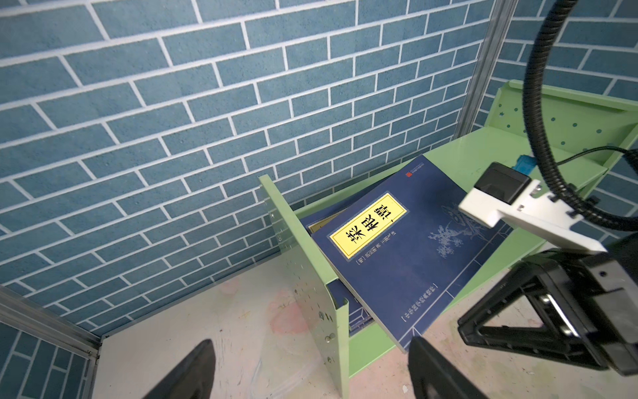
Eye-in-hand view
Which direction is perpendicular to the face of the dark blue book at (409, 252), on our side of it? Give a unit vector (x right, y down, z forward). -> (0.03, -0.59, -0.81)
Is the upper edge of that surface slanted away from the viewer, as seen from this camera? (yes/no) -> Yes
